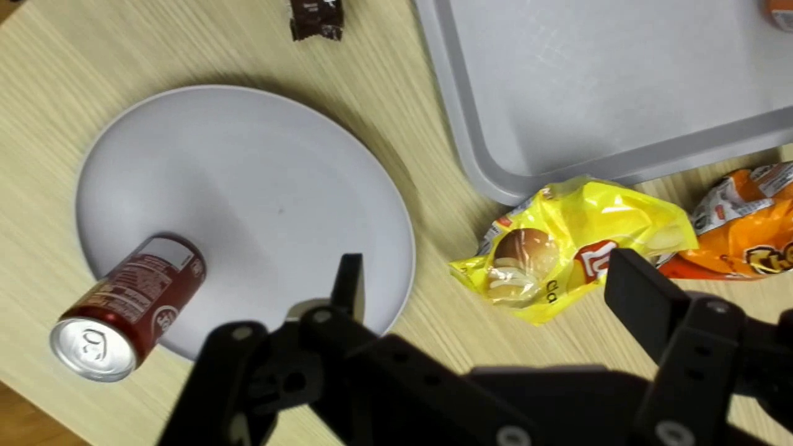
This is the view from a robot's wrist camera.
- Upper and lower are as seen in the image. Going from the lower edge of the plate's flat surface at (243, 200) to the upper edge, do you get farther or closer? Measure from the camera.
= Closer
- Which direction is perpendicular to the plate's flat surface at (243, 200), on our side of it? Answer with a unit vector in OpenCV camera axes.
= (-0.02, 0.47, -0.88)
